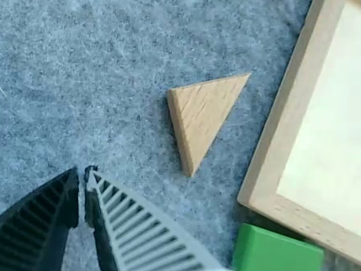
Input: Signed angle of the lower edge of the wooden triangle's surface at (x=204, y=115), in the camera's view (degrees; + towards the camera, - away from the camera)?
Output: 6
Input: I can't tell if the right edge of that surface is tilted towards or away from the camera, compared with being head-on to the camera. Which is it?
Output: away from the camera
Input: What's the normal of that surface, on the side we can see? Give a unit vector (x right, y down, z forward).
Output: x=0.40, y=-0.05, z=-0.92
